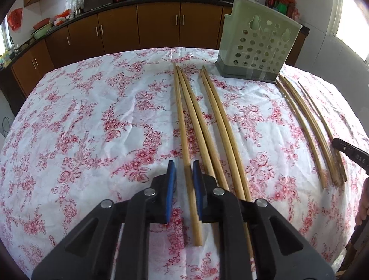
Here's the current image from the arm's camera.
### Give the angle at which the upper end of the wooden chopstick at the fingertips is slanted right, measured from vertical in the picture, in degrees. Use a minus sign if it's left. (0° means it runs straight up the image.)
-7

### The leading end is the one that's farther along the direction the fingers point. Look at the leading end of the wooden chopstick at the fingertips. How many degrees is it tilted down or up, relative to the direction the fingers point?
39 degrees up

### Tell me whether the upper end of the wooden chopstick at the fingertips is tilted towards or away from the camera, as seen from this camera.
away

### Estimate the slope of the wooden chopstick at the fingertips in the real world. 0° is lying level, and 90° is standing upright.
0 degrees

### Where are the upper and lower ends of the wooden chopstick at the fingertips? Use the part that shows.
(x=174, y=63) and (x=198, y=246)

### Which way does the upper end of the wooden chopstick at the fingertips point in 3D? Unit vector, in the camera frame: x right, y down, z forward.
x=-0.11, y=-0.85, z=0.52

